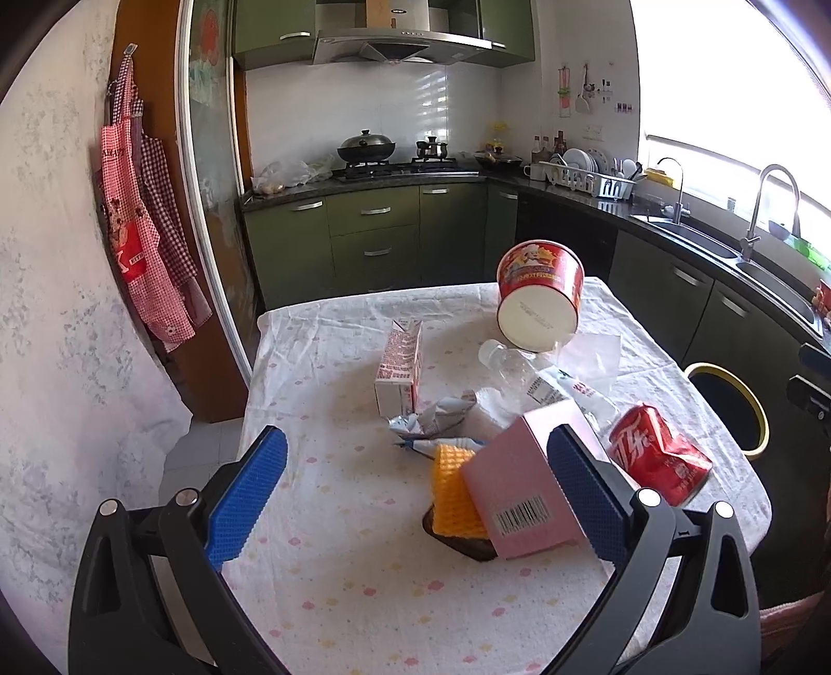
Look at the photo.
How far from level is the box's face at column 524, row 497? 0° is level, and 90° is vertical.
74°
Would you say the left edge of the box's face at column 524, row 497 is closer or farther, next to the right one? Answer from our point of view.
farther
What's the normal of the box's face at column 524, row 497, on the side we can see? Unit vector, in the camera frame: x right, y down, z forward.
x=-0.87, y=0.05, z=-0.50
